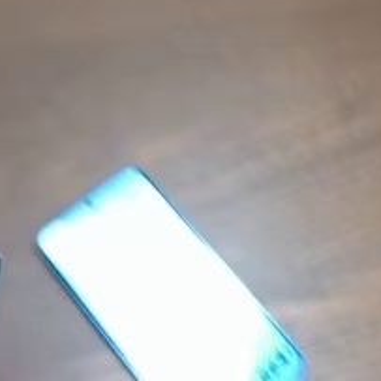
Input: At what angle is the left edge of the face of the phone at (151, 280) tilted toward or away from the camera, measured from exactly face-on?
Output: toward the camera by 4 degrees
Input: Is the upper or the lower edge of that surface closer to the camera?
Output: the lower edge
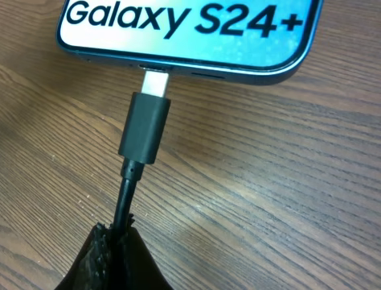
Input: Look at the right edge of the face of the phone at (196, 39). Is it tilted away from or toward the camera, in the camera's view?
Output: toward the camera
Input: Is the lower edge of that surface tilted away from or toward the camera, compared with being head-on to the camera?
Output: toward the camera
